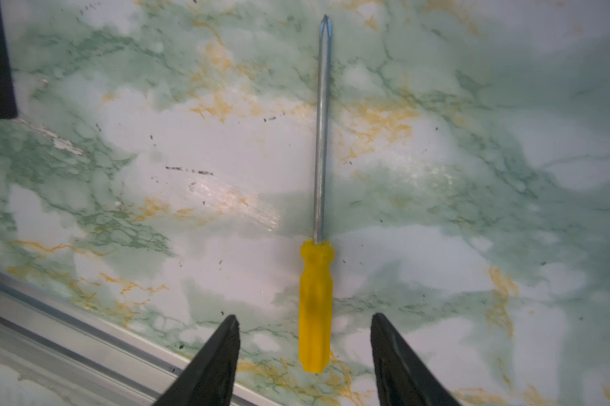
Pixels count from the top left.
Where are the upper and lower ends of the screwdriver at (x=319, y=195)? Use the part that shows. (x=326, y=15) and (x=313, y=372)
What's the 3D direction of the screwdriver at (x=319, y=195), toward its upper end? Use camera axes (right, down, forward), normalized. [0.03, -0.98, -0.19]
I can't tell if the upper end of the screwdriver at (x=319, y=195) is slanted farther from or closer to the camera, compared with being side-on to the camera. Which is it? closer
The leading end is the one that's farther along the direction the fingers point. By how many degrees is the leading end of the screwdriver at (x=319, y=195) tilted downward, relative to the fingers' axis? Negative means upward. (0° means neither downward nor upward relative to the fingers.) -73
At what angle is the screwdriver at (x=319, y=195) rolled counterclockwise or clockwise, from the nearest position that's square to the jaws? CW by 1°
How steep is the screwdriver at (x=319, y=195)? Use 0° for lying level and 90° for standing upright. 4°
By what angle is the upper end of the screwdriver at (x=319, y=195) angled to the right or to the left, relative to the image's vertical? right by 2°
